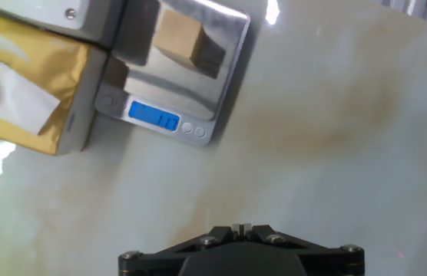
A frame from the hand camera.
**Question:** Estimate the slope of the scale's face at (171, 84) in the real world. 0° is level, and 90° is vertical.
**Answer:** 1°

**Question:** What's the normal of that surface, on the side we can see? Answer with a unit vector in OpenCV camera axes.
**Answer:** x=-0.06, y=0.03, z=-1.00

